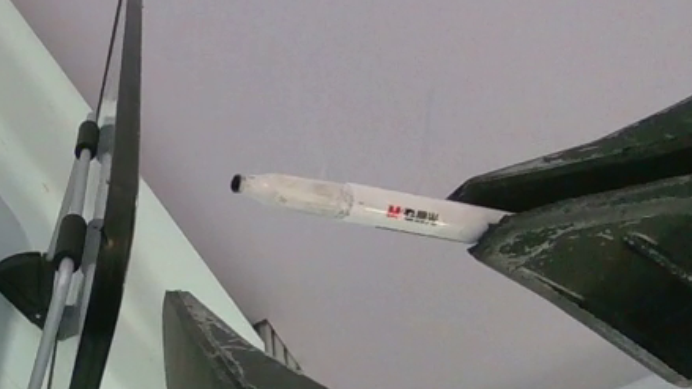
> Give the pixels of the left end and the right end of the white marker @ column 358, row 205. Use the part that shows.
column 231, row 183 and column 503, row 229
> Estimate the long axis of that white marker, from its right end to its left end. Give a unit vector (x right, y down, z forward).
(-0.82, -0.16, -0.55)
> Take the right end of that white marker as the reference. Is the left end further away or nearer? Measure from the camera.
nearer
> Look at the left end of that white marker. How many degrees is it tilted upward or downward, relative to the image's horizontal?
10 degrees upward
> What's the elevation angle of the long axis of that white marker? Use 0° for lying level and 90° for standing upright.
35 degrees
